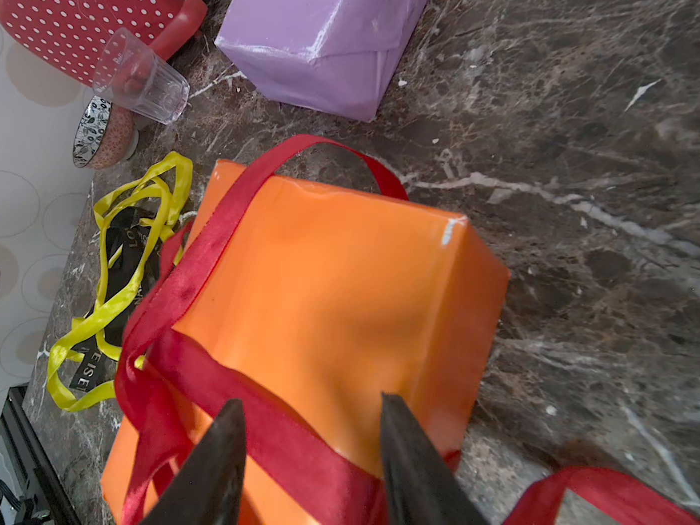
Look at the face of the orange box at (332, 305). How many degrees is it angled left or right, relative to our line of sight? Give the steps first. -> Normal (right, down, forward): x=-0.47, y=-0.17, z=-0.86
Result: 31° left
